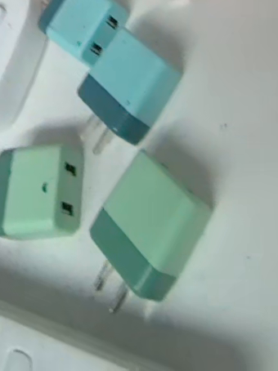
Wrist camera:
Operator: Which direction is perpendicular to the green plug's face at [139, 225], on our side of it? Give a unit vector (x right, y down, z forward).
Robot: (-0.46, -0.14, -0.88)
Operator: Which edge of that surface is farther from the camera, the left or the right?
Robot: the left edge
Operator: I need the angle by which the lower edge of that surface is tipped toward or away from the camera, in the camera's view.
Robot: toward the camera by 6 degrees
